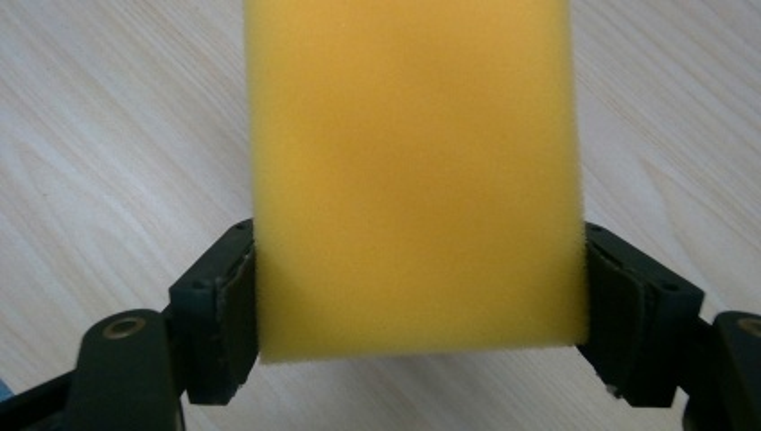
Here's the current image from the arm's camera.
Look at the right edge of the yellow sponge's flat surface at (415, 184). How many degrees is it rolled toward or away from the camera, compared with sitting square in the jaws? Toward by 1°
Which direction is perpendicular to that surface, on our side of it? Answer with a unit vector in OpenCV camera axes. [-0.01, -0.01, -1.00]
